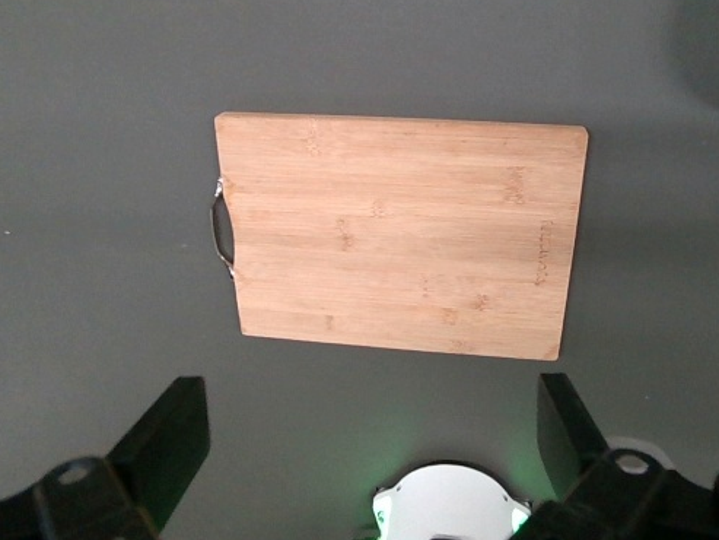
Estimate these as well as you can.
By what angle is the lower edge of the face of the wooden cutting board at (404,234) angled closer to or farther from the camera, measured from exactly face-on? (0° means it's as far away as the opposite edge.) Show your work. Normal (right, down, forward): (-0.20, 0.49, -0.85)
Result: 26° farther
